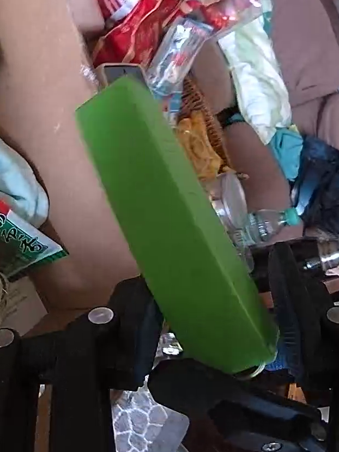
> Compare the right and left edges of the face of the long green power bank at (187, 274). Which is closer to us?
right
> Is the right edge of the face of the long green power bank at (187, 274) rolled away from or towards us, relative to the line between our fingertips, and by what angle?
towards by 7°
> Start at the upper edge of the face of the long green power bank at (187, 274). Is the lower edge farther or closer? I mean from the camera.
farther
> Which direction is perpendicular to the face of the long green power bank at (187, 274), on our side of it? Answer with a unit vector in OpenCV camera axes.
[-0.25, 0.16, -0.95]
